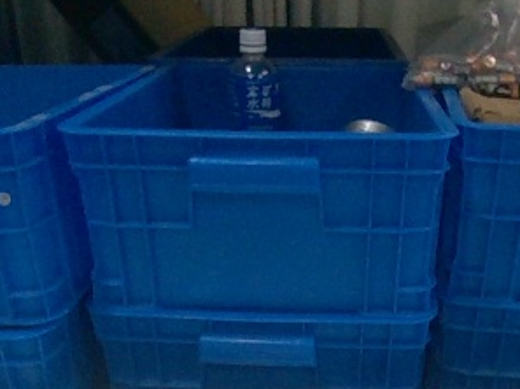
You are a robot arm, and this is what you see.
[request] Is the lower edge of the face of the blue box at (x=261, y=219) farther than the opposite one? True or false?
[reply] true
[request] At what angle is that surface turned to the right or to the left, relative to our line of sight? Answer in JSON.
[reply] {"direction": "left", "degrees": 5}
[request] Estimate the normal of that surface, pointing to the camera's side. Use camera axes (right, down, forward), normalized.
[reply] [-0.09, 0.32, -0.94]
